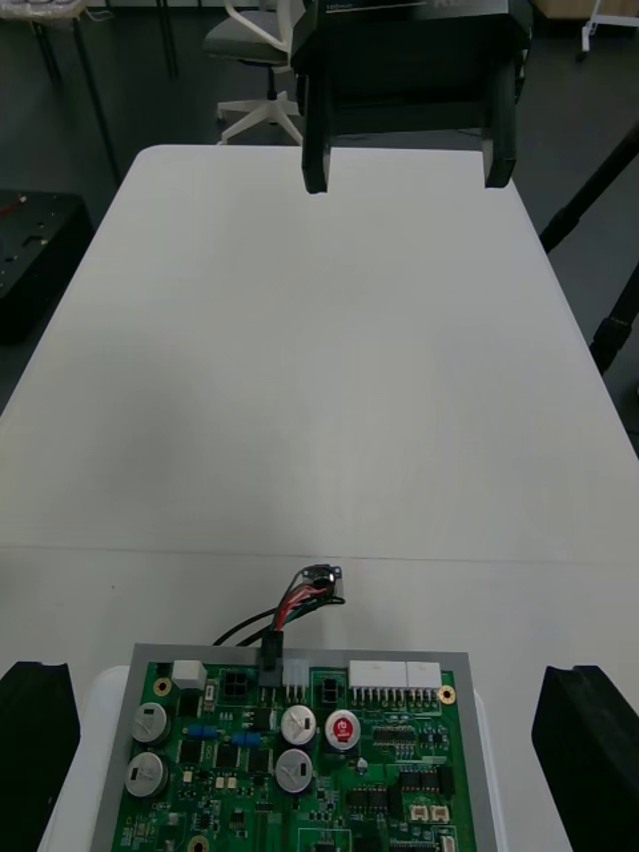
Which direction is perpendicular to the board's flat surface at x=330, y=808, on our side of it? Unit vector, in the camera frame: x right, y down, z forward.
[0.00, -0.58, -0.82]
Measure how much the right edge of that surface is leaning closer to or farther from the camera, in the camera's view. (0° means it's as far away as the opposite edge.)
1° farther
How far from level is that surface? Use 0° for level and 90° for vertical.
4°
